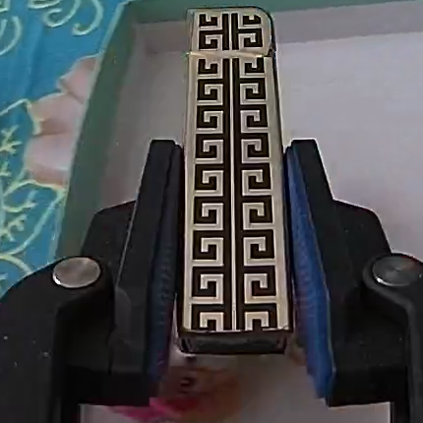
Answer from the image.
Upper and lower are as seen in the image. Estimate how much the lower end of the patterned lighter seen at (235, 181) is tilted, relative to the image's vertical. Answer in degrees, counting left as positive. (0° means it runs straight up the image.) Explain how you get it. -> Ends: lower (238, 353); upper (231, 8)
Result: -1
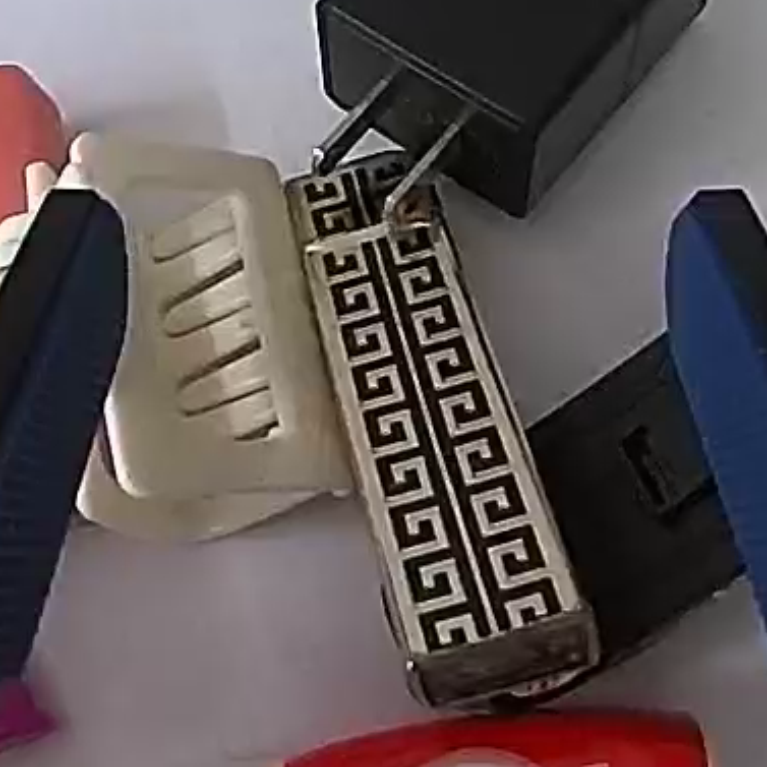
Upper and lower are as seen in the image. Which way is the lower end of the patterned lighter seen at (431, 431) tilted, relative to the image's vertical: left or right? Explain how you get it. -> Ends: lower (524, 702); upper (342, 155)
Result: Right
